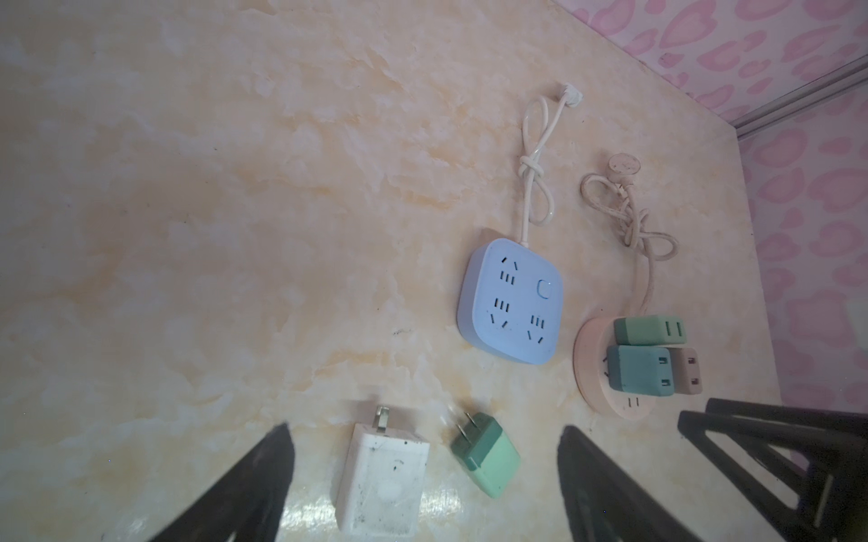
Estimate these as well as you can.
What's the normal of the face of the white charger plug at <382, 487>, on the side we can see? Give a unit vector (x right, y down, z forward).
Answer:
[0.43, -0.19, -0.88]
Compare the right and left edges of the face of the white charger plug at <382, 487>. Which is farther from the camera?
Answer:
Right.
